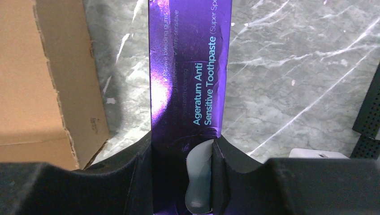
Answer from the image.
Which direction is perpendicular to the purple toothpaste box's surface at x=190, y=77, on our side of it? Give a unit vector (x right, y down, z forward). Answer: [0.01, 0.23, -0.97]
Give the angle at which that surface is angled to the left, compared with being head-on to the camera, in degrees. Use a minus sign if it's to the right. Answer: -1
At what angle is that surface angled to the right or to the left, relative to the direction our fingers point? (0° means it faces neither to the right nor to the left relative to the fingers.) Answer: To the right by 3°.
